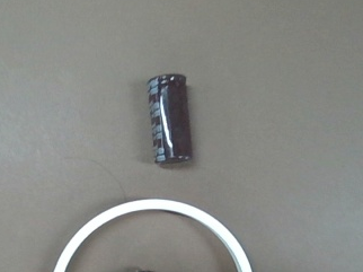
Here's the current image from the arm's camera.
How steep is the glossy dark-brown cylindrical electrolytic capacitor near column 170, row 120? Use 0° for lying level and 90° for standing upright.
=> 2 degrees
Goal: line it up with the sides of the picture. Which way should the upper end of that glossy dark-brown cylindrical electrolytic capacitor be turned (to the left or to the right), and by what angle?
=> Turn it right by 6 degrees
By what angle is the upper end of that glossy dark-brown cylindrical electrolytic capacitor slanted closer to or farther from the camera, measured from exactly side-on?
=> Farther by 11 degrees
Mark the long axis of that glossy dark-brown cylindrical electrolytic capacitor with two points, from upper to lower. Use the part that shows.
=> column 165, row 74 and column 175, row 163
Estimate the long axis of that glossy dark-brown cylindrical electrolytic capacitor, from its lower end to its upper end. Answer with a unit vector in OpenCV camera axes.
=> x=-0.12, y=-0.98, z=0.16
